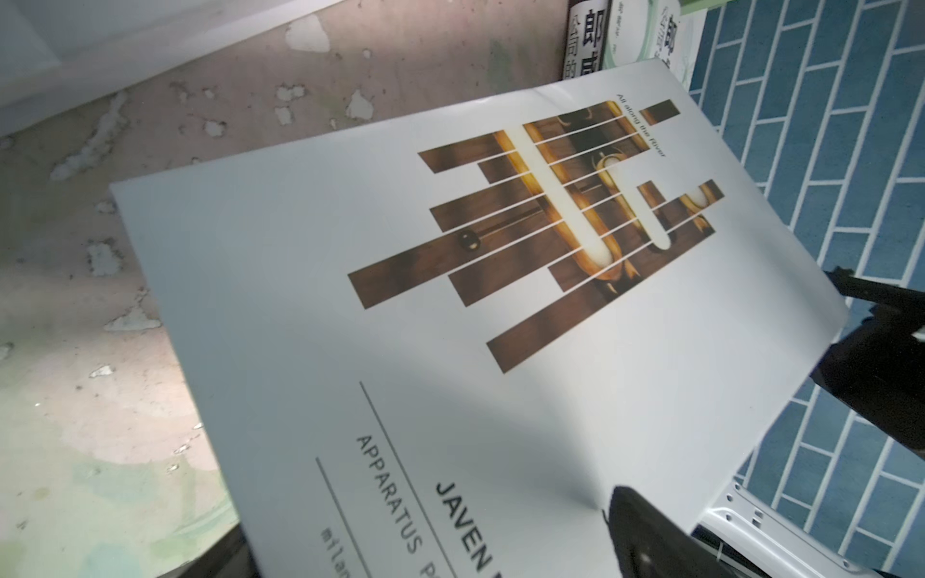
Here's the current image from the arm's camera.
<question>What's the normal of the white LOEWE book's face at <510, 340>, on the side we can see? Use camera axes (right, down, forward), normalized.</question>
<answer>[0.33, -0.45, -0.83]</answer>
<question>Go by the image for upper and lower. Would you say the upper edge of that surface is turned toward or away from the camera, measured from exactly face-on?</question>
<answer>away from the camera</answer>
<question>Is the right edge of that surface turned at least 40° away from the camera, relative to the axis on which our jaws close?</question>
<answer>no</answer>
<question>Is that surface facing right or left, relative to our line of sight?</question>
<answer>right</answer>
